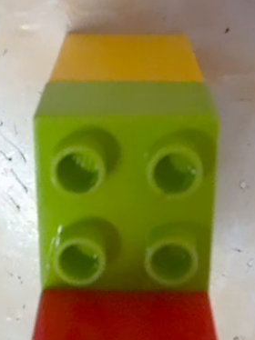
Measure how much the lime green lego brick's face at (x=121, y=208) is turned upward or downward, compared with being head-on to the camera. 24 degrees down
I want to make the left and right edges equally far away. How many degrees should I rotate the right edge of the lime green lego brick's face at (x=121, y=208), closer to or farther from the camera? turn it 1 degree closer to the camera
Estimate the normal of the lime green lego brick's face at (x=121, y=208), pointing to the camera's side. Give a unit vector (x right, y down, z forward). x=0.03, y=0.35, z=-0.94
